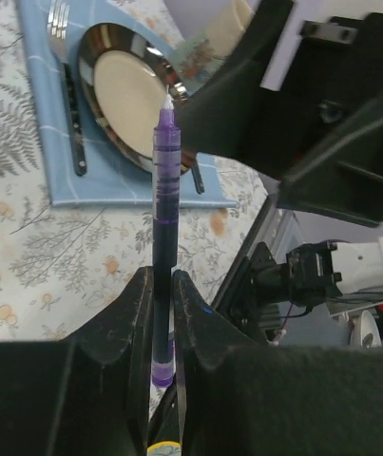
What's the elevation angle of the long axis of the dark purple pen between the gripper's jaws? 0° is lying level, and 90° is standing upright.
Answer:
28 degrees
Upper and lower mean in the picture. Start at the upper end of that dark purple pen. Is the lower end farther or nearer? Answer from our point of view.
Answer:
Farther
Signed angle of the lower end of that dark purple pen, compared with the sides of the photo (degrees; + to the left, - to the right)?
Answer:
2
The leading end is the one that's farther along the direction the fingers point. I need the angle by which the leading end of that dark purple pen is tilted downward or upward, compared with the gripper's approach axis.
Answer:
Up by 59 degrees
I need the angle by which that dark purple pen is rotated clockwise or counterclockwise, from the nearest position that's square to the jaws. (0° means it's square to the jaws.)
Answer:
CW by 2 degrees
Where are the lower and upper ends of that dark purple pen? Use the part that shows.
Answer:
(160, 387) and (170, 89)
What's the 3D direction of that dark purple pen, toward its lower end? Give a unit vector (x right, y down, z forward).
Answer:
(-0.06, 0.95, 0.31)
